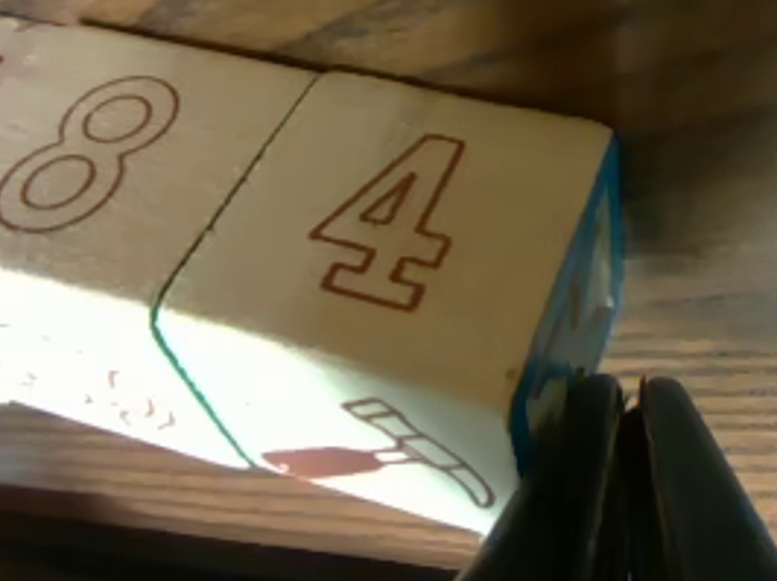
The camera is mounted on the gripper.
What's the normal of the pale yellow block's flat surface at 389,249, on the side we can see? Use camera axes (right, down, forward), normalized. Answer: (-0.26, -0.50, -0.83)
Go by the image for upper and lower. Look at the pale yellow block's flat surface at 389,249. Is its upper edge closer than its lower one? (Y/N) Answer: N
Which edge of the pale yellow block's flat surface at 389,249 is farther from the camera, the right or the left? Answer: the left edge
